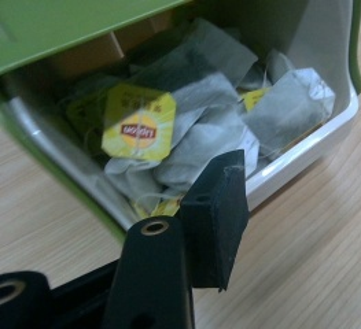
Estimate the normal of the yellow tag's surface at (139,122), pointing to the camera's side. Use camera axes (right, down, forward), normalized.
x=0.07, y=0.14, z=-0.99
